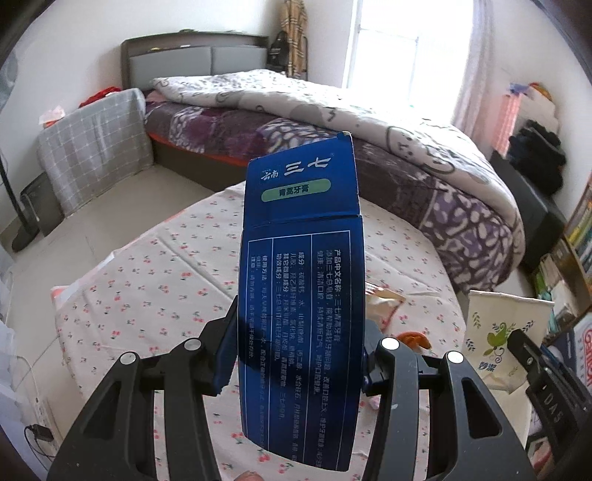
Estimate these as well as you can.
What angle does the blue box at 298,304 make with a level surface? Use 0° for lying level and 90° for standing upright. 31 degrees
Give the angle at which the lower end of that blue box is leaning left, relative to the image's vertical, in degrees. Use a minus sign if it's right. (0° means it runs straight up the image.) 2
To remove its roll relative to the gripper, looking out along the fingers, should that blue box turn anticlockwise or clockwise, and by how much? turn it anticlockwise by 2 degrees
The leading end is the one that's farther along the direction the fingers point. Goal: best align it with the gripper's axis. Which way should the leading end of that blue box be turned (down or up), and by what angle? turn it down by 61 degrees
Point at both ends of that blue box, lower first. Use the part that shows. 292,472 and 301,131
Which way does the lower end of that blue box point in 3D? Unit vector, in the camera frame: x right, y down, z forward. x=-0.02, y=0.97, z=-0.25
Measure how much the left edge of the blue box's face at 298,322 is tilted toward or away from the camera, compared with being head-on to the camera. away by 21 degrees
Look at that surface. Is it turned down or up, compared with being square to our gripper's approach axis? up
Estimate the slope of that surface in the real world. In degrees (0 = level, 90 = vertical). 40 degrees
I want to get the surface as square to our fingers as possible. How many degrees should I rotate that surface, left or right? turn it right by 27 degrees
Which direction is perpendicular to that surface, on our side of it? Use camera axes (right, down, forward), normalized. x=-0.37, y=-0.25, z=-0.90
